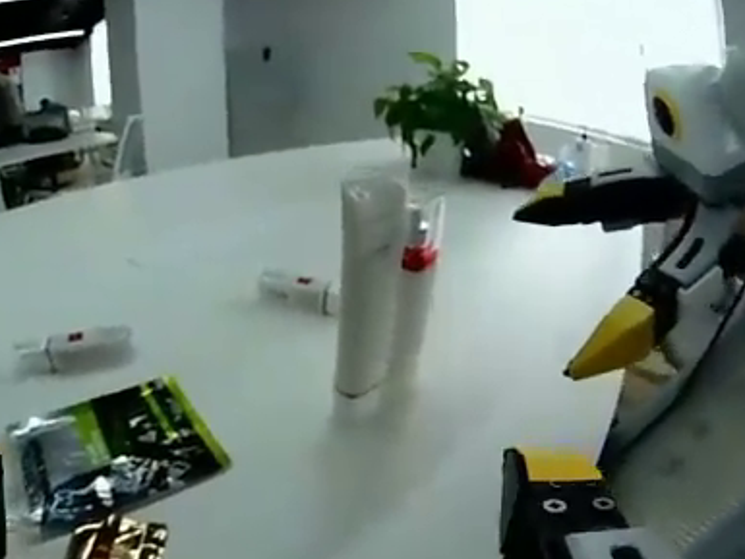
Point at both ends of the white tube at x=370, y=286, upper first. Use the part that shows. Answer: x=374, y=174 and x=360, y=398
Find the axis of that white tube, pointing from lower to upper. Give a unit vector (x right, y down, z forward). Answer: x=0.05, y=-0.90, z=-0.42
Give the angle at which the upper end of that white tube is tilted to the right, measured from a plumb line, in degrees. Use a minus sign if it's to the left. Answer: -2
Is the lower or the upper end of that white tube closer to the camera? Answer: The upper end
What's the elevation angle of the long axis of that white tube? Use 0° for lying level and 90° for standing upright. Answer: 88 degrees
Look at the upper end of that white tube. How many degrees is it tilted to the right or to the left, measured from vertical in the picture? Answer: 4 degrees to the right
